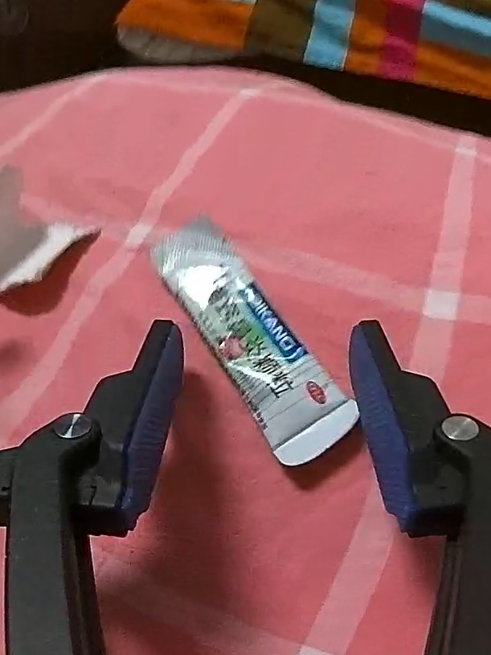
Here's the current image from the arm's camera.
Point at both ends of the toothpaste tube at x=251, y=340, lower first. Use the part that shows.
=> x=328, y=448 and x=177, y=230
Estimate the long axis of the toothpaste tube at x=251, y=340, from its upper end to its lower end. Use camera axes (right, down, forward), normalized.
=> (0.48, 0.70, -0.52)
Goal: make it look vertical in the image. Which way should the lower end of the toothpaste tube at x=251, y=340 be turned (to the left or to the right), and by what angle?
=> turn it left by 35°
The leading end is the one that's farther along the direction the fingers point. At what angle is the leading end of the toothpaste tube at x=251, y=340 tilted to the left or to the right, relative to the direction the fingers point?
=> left by 32°
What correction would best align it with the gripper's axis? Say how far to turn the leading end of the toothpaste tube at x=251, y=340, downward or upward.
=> turn it down by 25°
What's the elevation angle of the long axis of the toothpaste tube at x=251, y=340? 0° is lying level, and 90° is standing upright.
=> 3°
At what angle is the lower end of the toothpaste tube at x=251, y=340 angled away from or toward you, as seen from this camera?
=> toward by 32°
